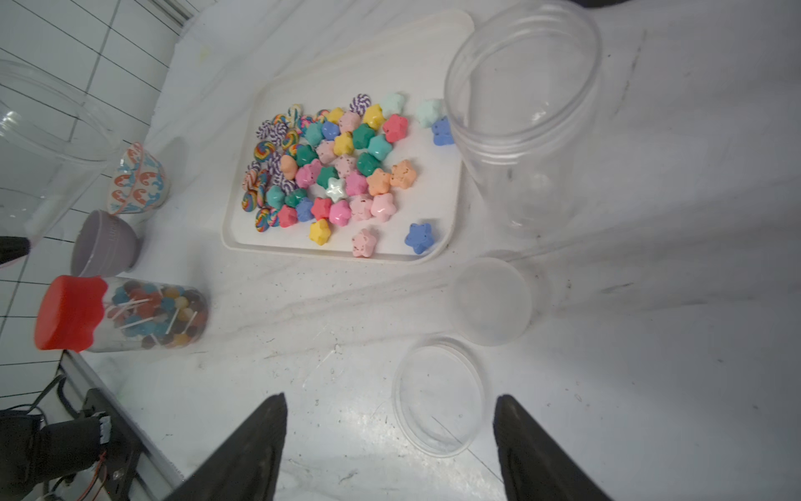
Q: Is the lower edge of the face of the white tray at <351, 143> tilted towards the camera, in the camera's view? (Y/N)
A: Y
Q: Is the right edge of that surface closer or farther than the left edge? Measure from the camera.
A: closer
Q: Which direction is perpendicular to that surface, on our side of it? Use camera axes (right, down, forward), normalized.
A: (-0.43, -0.30, -0.86)
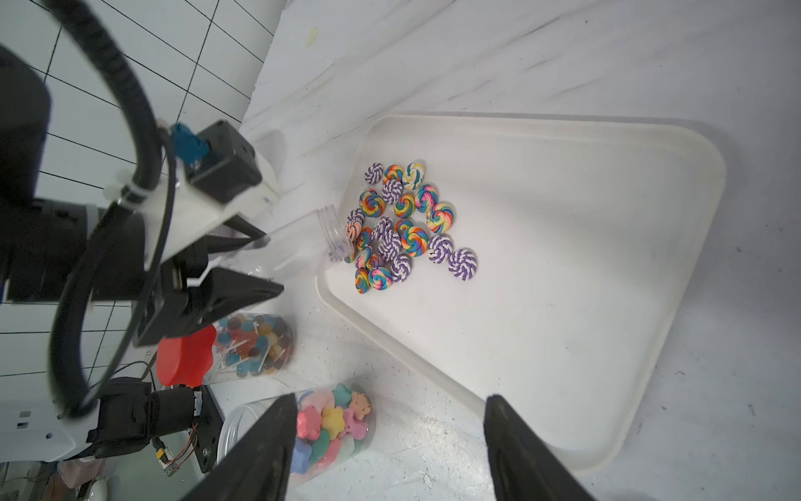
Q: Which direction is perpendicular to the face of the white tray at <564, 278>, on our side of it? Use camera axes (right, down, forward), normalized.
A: (-0.55, -0.20, -0.81)
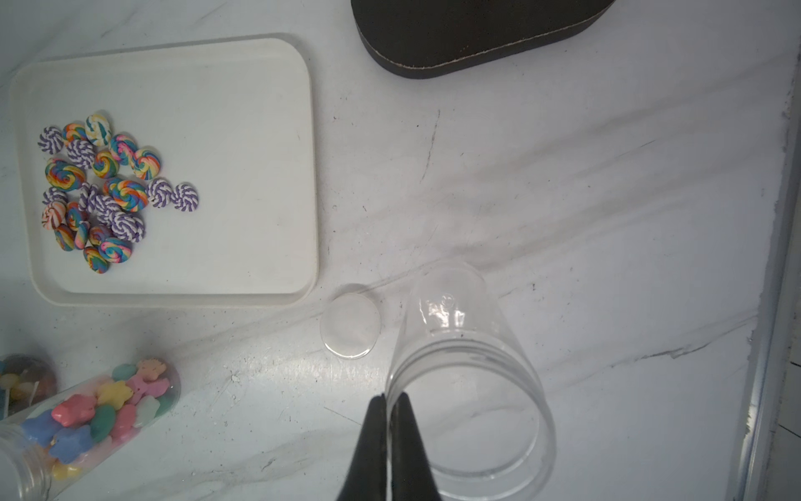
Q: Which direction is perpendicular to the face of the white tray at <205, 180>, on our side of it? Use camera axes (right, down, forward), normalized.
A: (-0.06, 0.09, -0.99)
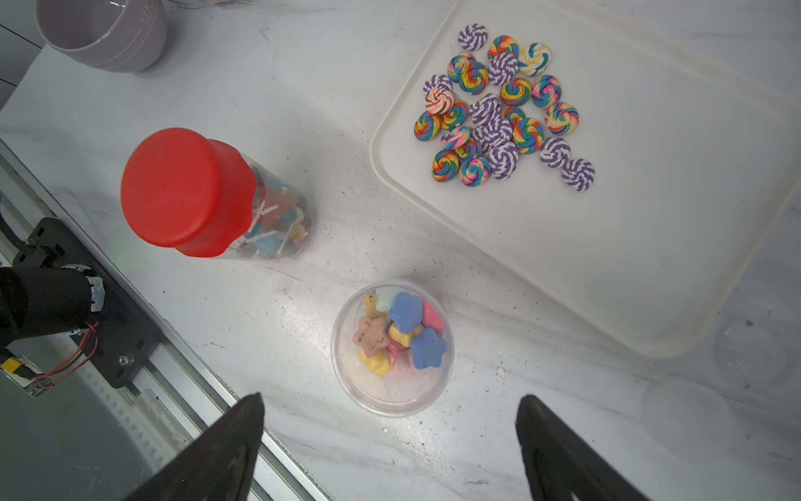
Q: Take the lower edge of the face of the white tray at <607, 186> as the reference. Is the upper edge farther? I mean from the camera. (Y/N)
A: Y
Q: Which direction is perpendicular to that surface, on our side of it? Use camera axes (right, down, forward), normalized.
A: (-0.11, -0.07, -0.99)
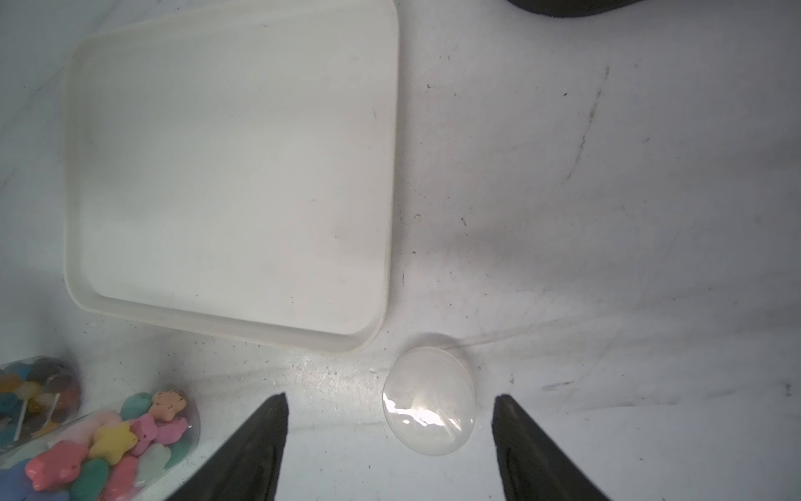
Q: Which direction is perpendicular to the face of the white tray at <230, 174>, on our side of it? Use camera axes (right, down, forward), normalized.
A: (-0.23, 0.03, -0.97)
